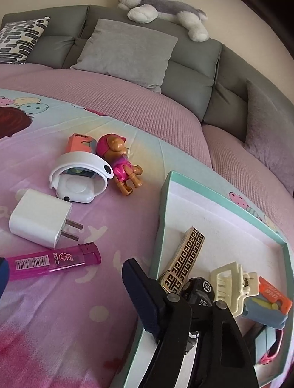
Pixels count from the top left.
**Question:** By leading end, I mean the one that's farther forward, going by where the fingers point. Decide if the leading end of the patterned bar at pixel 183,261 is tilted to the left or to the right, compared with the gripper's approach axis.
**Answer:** to the right

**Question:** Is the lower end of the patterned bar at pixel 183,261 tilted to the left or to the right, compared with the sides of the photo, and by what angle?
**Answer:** 28 degrees to the left

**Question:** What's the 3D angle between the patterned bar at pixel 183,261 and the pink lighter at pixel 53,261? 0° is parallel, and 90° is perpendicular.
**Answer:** 26 degrees

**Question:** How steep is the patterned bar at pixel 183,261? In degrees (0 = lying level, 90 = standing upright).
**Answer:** 0 degrees

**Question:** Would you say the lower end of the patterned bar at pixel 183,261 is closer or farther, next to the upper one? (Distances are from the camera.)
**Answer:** closer

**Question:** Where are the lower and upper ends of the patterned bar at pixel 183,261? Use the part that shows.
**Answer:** 165,291 and 198,229

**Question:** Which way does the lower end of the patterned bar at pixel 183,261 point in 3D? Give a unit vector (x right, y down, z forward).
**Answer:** x=-0.46, y=0.46, z=-0.76

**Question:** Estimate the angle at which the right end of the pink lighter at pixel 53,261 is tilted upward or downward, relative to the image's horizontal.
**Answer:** 13 degrees upward

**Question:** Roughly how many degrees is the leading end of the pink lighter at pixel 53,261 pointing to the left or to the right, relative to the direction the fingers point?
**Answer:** 75 degrees to the right

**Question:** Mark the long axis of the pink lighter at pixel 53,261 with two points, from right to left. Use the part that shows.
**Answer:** 99,250 and 7,271

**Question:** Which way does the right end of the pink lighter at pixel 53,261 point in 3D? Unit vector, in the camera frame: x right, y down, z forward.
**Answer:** x=0.76, y=-0.14, z=0.63

